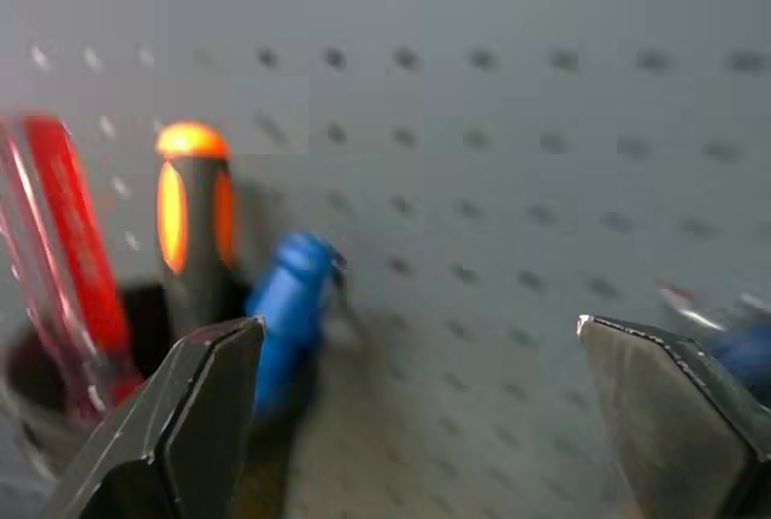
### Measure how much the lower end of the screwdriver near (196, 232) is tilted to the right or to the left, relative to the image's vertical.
0 degrees

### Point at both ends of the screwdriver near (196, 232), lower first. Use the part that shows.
(197, 337) and (196, 122)

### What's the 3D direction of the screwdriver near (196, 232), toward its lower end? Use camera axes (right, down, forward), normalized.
x=-0.03, y=1.00, z=0.03

